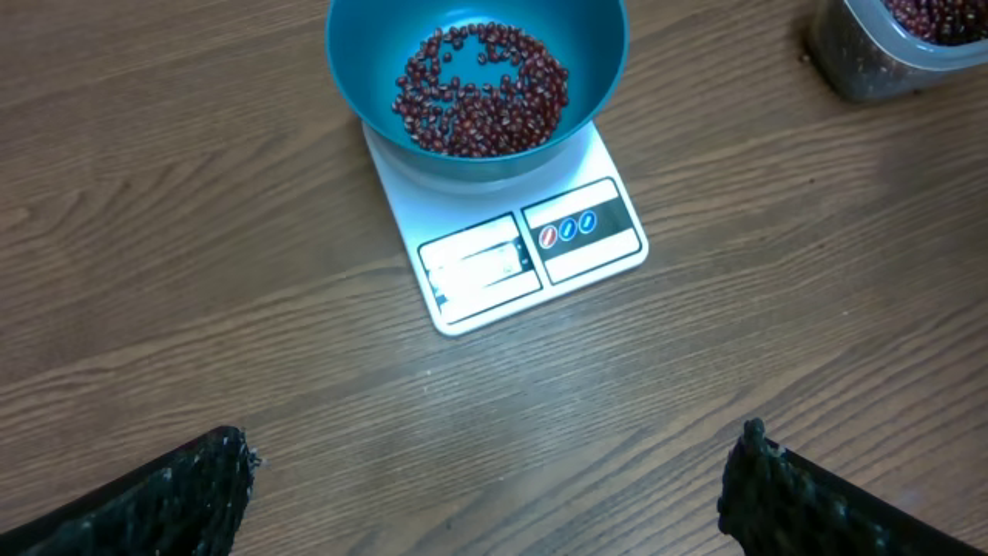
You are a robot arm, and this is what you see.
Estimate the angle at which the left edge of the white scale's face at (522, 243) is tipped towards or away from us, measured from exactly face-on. towards by 7 deg
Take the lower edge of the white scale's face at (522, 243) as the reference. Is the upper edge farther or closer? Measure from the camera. farther
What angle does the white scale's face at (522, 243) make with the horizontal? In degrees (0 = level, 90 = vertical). 7 deg
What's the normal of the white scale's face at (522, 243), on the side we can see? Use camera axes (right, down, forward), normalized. [0.06, -0.15, -0.99]
